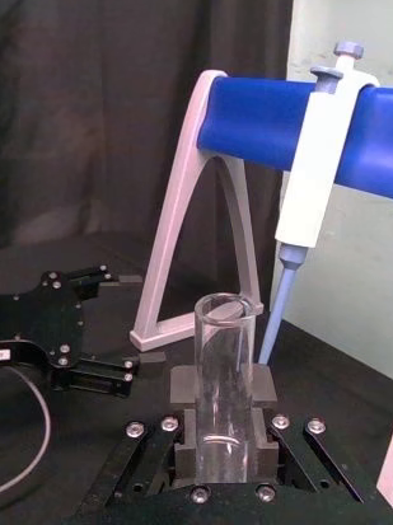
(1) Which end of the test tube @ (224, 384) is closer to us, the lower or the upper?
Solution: The upper end
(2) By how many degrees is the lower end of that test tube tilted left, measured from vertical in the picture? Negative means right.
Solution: 1
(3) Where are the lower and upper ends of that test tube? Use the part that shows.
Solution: (222, 483) and (226, 294)
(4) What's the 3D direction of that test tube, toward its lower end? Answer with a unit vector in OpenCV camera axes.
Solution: [-0.01, 0.96, 0.28]
